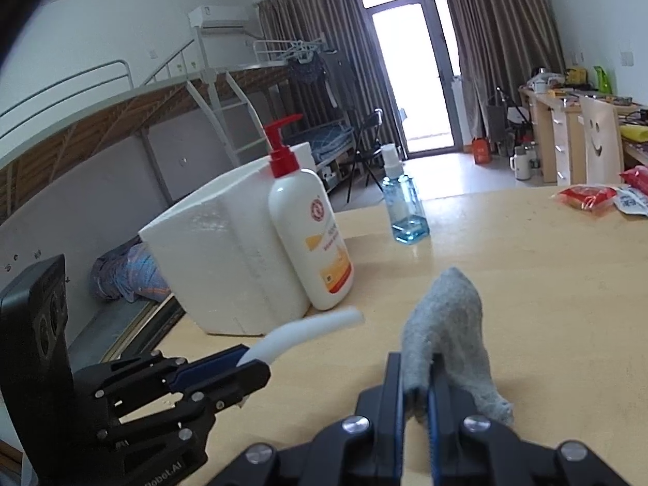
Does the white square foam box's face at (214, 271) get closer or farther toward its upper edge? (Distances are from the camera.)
Closer.
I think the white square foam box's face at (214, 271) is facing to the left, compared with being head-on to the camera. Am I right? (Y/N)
Y
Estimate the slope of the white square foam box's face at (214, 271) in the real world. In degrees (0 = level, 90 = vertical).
90°.
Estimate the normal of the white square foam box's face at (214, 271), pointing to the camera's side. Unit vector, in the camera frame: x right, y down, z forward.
[-0.37, 0.50, -0.78]
